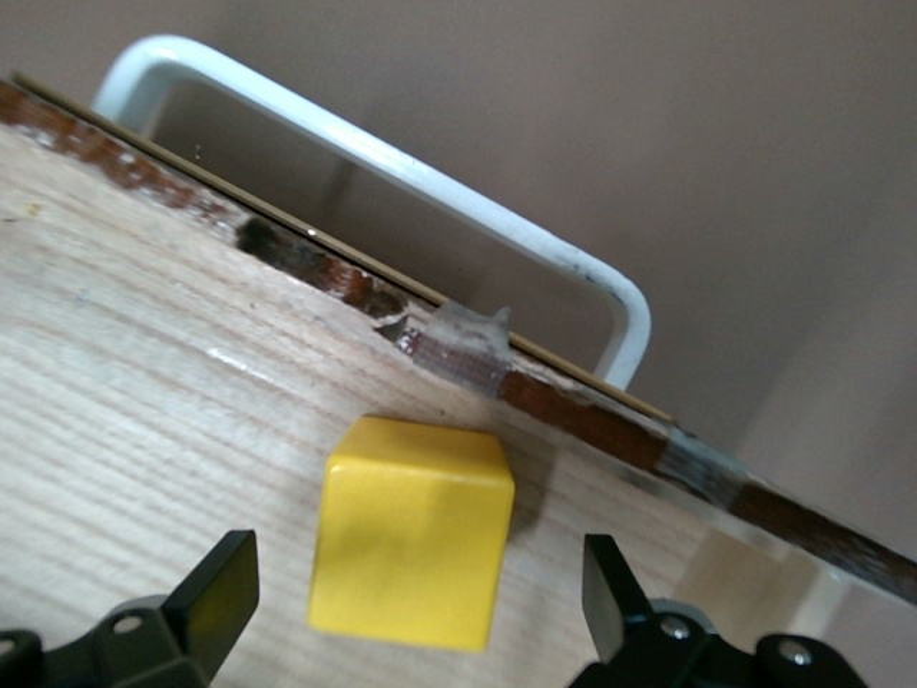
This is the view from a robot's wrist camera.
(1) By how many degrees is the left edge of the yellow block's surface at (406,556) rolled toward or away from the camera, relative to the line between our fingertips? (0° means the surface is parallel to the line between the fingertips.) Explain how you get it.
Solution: Normal (right, down, forward): [0.02, 0.13, -0.99]
Line between the fingertips: [1.00, -0.01, 0.00]
Result: 1° toward the camera
